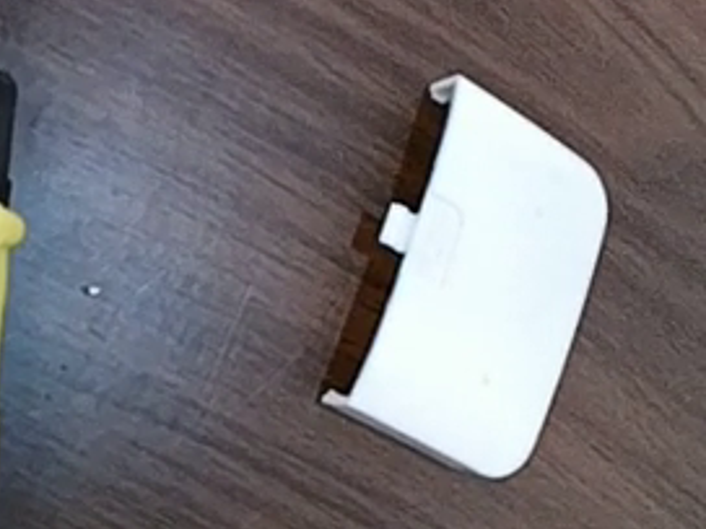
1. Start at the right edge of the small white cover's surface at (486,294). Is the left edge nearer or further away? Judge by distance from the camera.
nearer
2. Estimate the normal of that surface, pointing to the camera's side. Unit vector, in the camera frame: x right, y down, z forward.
[0.45, -0.04, -0.89]
